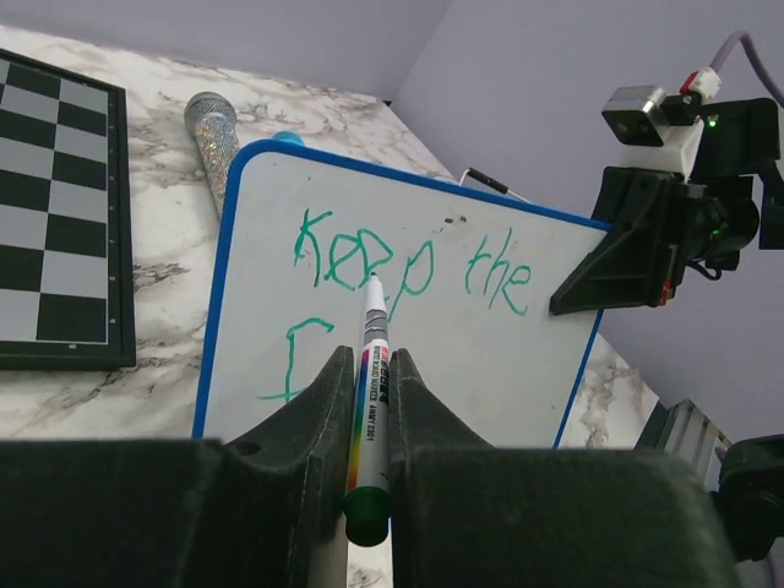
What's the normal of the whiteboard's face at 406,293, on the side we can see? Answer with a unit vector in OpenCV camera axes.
[0.44, 0.29, -0.85]
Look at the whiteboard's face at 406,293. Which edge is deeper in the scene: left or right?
right
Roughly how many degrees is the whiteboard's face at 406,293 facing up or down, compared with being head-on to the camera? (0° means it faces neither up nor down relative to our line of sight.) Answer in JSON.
{"direction": "down", "degrees": 19}
